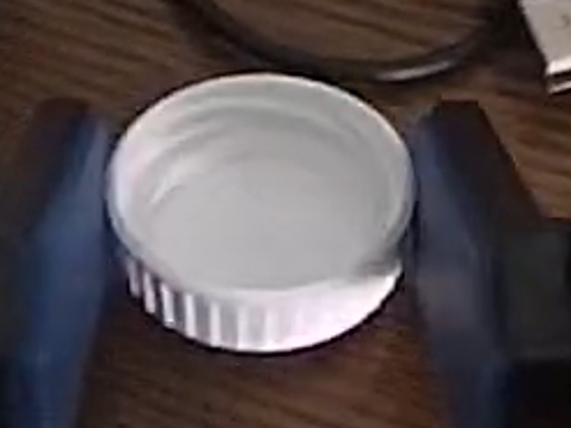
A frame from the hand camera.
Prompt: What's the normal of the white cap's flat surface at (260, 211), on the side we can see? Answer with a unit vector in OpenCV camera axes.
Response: x=0.00, y=-0.10, z=-1.00

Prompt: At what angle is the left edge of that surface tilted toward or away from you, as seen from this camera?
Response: Away by 1 deg

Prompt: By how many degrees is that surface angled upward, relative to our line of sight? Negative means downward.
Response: 6

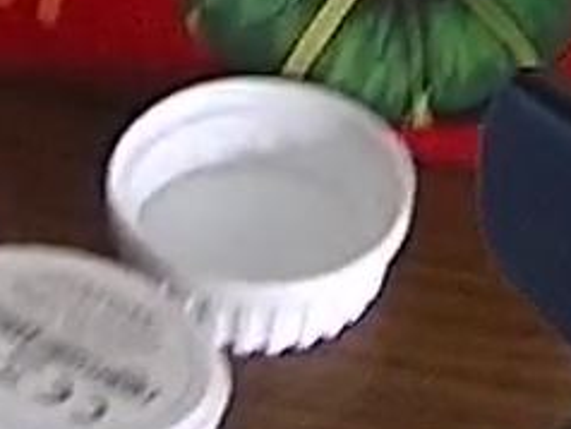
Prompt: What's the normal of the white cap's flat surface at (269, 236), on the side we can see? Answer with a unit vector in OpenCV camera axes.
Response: x=-0.01, y=-0.70, z=-0.72

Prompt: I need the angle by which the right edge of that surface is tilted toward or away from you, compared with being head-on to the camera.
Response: Toward by 1 deg

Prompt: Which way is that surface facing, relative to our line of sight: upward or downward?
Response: Up

